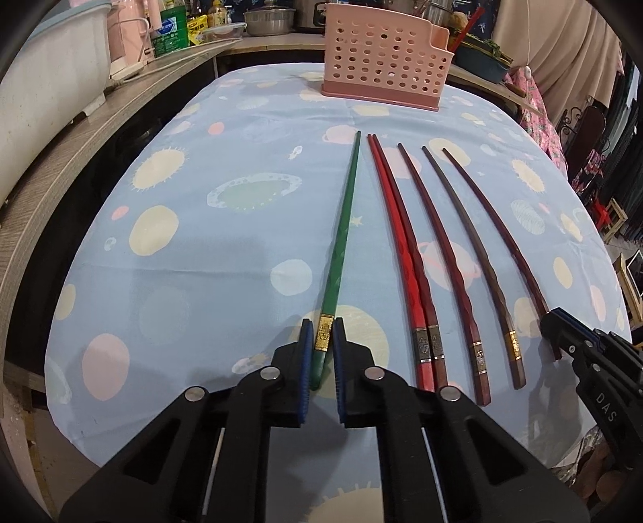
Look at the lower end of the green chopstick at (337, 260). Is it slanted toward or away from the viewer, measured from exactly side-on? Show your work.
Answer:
Ends: lower (312, 389); upper (359, 131)
Axis, upper to lower (right, down, forward): [-0.18, 0.84, -0.51]
Result: Toward the viewer.
